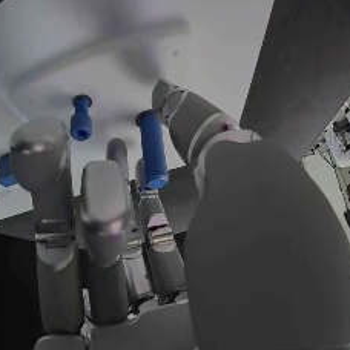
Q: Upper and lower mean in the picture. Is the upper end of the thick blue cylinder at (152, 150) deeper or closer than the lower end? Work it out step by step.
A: Ends: upper (147, 111); lower (157, 188)
Axis, lower to upper (right, down, forward): (-0.19, -0.92, 0.35)
Result: Deeper
